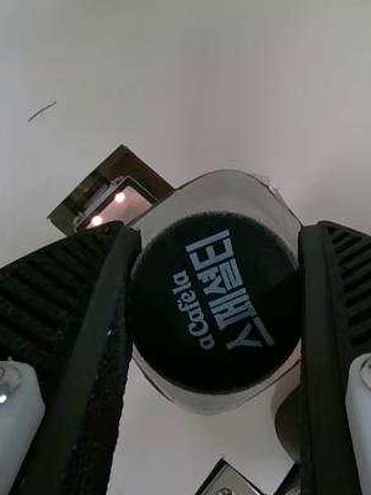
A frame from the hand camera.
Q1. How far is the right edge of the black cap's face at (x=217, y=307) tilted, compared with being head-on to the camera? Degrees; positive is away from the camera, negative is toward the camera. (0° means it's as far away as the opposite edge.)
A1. 0

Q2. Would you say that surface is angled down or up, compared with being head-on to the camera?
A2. down

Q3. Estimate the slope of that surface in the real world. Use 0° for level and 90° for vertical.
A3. 17°

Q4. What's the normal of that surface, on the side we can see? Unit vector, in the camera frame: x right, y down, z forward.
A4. [-0.07, 0.16, -0.98]

